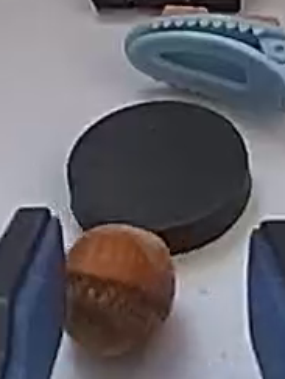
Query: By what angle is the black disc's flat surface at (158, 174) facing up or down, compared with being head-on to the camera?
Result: Up by 40 degrees.
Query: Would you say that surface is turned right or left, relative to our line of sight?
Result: Left.
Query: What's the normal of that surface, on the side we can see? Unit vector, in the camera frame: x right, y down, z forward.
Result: (-0.16, -0.63, -0.76)
